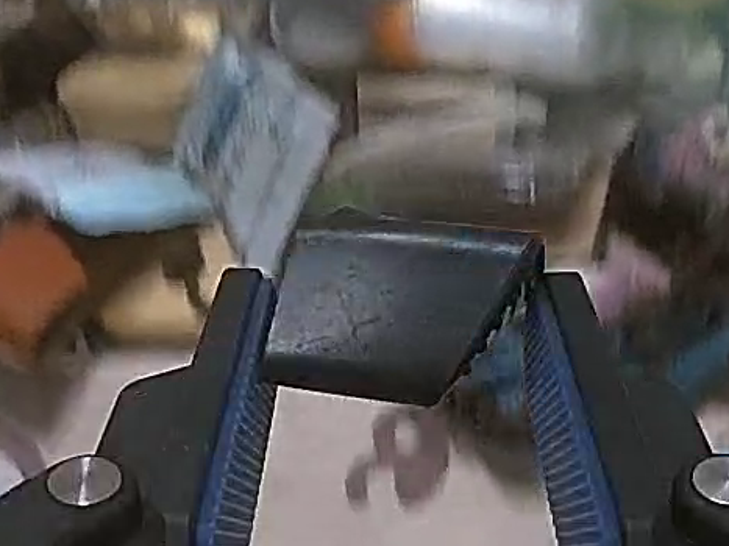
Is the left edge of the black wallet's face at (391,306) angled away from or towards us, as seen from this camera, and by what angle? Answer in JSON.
{"direction": "away", "degrees": 4}

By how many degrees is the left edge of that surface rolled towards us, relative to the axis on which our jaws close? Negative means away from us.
-3

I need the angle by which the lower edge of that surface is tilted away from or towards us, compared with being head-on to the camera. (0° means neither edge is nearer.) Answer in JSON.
{"direction": "towards", "degrees": 28}

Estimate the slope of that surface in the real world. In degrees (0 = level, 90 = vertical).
10 degrees.

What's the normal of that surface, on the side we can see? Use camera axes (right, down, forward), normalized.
x=-0.08, y=-0.49, z=-0.86

